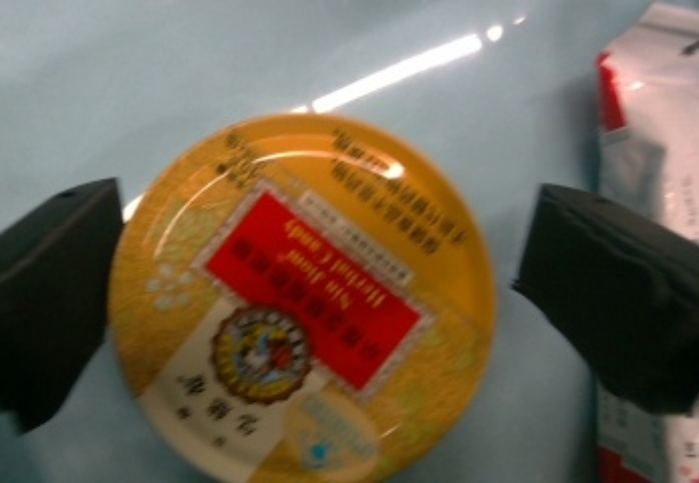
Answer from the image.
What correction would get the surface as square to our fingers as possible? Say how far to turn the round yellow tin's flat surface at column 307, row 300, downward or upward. Turn it 18° down.
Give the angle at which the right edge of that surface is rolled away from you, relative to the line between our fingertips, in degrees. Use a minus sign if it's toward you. 2
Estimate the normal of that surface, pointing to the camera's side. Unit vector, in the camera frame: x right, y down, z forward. x=0.16, y=-0.01, z=-0.99
